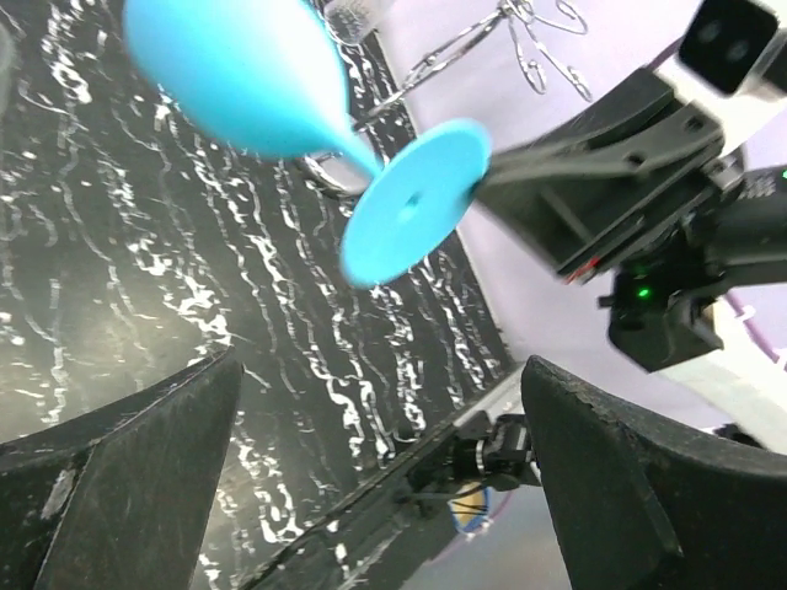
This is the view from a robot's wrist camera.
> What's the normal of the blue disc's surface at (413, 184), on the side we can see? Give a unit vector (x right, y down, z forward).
(0.60, 0.67, -0.43)
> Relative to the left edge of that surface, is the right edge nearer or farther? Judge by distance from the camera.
Farther.
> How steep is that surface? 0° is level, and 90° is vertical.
59°.
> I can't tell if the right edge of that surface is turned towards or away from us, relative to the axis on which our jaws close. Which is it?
Away from us.
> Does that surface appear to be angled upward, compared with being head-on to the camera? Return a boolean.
False
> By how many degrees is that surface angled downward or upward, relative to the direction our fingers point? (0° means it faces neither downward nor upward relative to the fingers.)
Downward by 7°.
